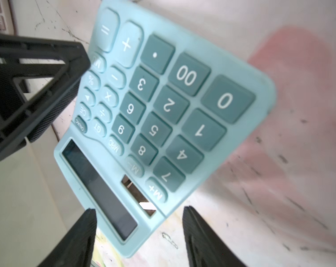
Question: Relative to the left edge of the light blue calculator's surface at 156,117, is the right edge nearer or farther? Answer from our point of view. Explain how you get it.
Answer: Normal (right, down, forward): x=-0.41, y=0.20, z=-0.89
Result: nearer

